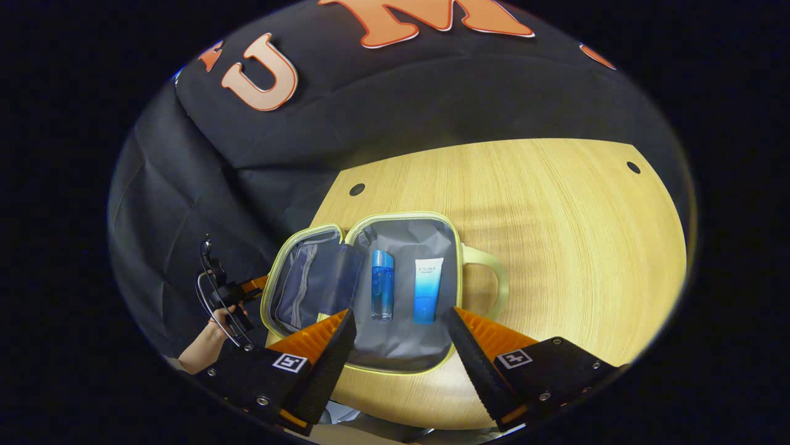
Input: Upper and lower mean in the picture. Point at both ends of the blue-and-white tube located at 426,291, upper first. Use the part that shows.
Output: 428,257 and 424,324
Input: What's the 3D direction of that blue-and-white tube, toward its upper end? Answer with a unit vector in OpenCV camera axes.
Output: x=0.11, y=-0.83, z=0.54
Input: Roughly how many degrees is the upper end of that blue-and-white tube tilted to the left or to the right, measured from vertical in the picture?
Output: 4° right
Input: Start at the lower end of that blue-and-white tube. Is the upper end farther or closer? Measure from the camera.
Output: farther
